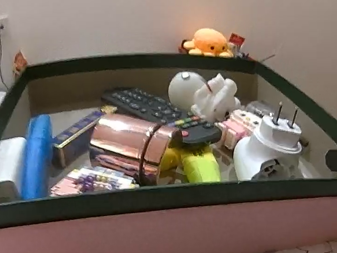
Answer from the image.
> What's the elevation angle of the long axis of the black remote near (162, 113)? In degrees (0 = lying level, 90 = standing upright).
3 degrees.
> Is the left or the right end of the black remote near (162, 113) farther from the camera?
The left end.
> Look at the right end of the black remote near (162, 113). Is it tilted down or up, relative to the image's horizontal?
Down.
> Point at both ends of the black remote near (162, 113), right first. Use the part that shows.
(218, 141) and (105, 89)
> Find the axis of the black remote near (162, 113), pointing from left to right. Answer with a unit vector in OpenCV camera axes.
[0.66, 0.34, -0.67]
